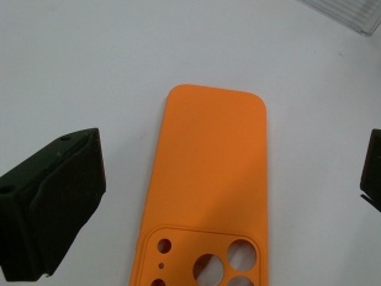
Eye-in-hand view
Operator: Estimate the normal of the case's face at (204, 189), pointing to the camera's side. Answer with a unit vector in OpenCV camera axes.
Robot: x=0.04, y=-0.47, z=-0.88
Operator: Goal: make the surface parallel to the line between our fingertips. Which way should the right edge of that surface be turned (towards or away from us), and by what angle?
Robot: turn it towards us by 7°
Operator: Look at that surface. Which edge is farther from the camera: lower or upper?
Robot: the upper edge
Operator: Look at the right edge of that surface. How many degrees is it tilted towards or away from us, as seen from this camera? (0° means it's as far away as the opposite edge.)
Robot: away from us by 5°
